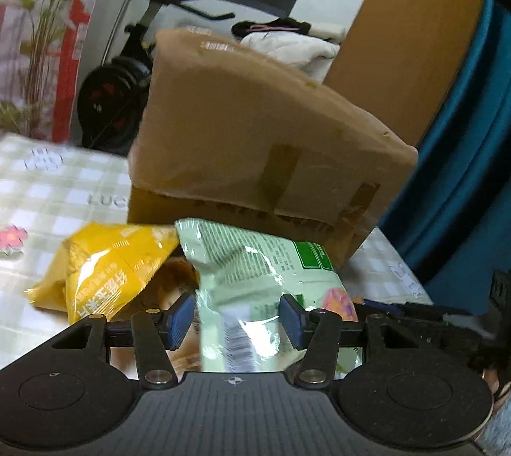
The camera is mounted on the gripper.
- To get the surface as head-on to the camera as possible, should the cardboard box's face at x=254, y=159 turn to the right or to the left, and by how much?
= Turn it 12° to the left.
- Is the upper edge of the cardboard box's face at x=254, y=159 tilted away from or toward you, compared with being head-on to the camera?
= Toward me.
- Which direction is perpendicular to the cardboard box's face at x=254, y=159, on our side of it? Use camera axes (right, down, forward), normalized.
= (0.18, 0.65, -0.74)
